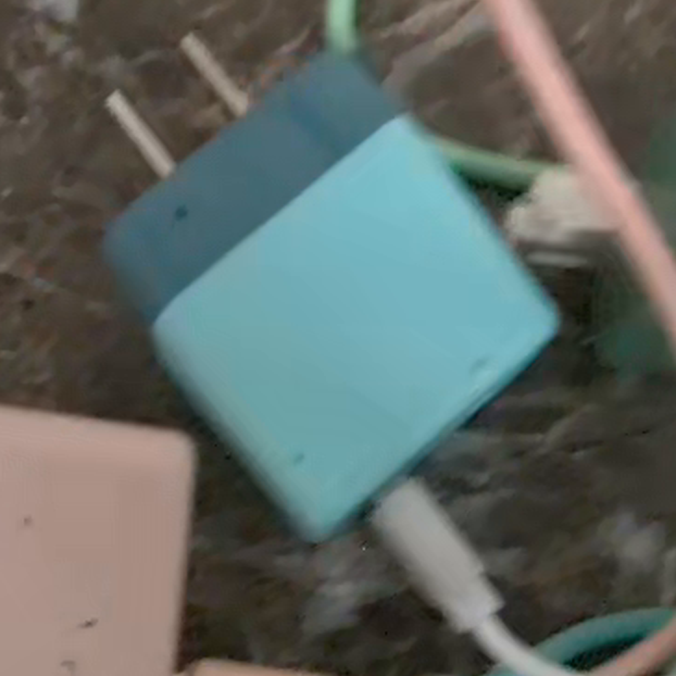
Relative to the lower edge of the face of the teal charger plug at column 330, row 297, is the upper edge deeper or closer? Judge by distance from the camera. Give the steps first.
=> Normal (right, down, forward): [0.07, -0.18, -0.98]
Result: Deeper.
